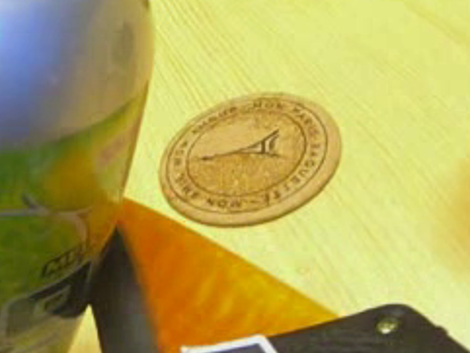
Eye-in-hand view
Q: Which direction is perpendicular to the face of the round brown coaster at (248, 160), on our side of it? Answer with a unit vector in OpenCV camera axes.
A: x=-0.22, y=-0.57, z=-0.79
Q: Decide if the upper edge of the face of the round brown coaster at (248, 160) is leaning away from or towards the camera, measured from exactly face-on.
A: away
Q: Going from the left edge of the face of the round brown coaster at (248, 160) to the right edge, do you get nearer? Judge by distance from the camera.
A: yes
